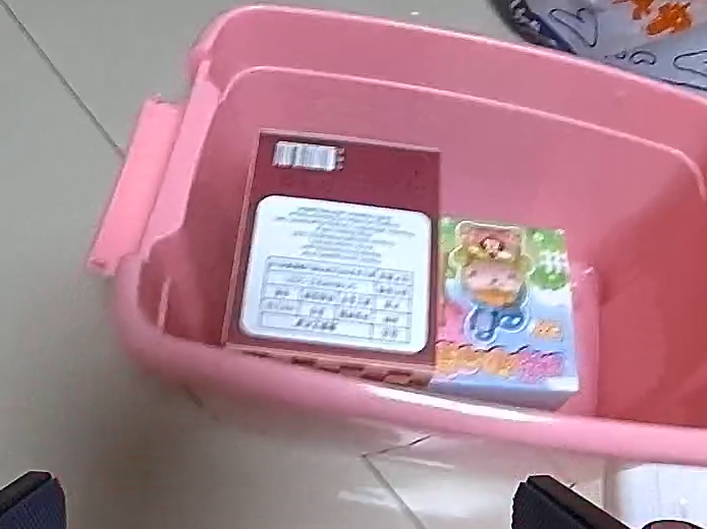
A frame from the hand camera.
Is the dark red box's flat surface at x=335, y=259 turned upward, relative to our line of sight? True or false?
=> true
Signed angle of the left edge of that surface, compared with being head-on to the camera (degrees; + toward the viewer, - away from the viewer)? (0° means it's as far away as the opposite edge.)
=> 5
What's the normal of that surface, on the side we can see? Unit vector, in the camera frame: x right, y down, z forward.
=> (0.10, -0.46, -0.88)
